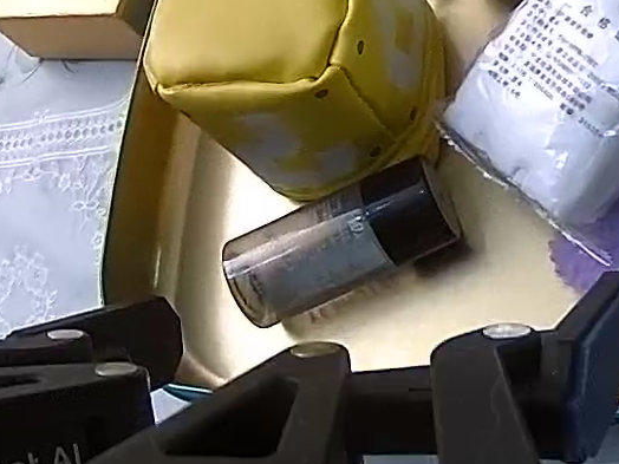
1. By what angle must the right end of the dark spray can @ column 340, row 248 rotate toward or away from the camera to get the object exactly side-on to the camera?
Turn it 19 degrees away from the camera.
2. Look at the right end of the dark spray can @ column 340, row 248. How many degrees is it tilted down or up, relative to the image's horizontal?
26 degrees up.
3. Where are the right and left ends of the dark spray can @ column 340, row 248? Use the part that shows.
column 449, row 196 and column 233, row 299
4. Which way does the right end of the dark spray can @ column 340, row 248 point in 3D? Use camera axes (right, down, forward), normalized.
(0.85, -0.40, -0.34)
